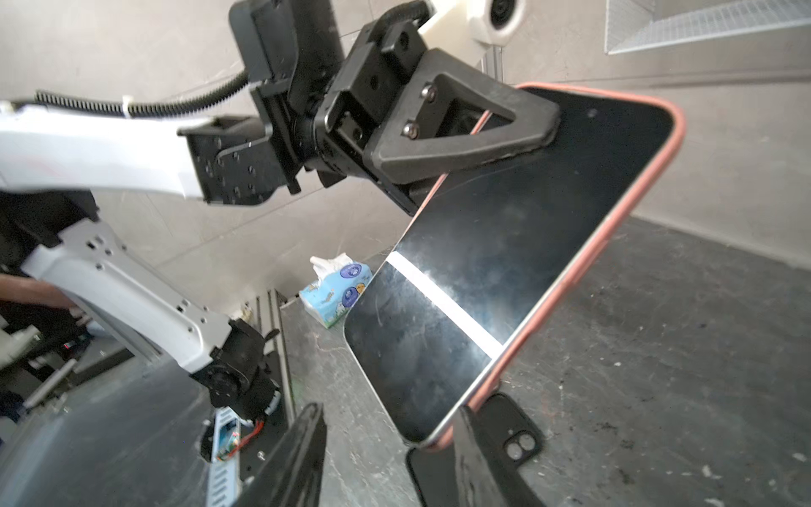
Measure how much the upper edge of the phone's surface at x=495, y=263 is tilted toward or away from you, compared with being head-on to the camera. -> away from me by 21°
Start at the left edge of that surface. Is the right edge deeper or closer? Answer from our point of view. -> closer
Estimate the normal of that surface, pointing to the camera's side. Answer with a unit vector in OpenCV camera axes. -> (-0.57, -0.37, -0.74)
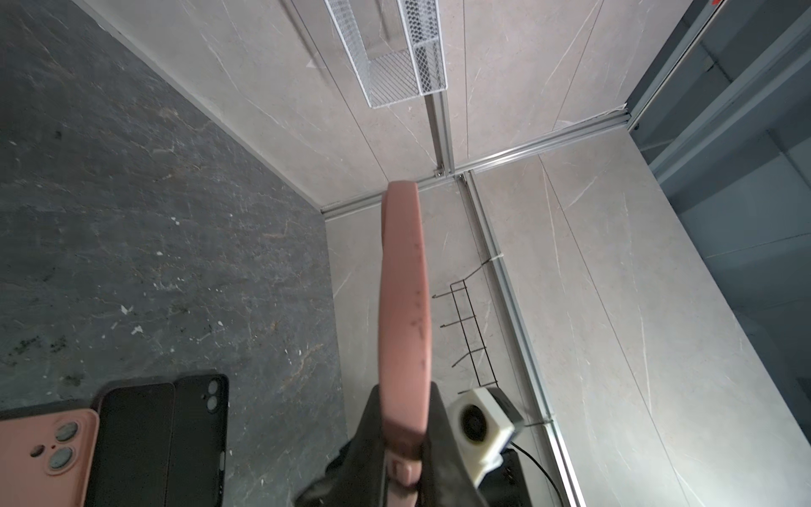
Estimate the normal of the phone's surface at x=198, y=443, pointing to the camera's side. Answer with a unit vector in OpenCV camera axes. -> (0.96, -0.25, -0.14)
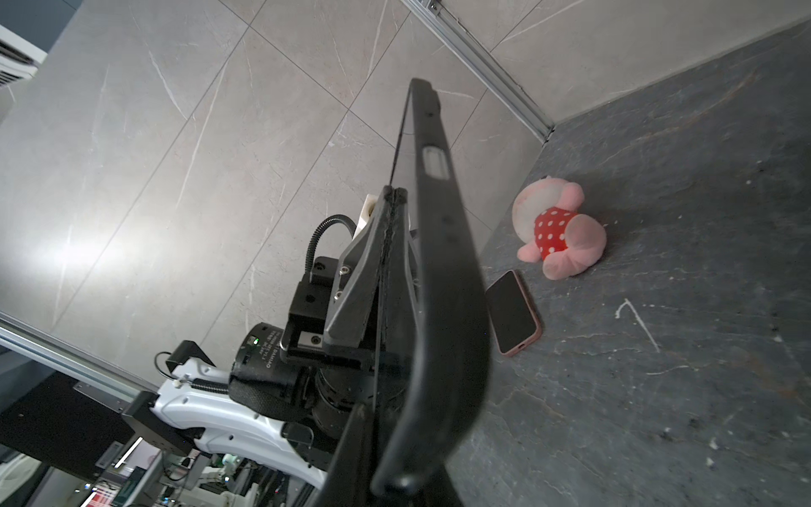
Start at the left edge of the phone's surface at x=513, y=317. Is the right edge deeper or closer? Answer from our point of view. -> closer
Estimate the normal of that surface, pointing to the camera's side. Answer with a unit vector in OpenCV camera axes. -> (-0.79, -0.53, -0.30)
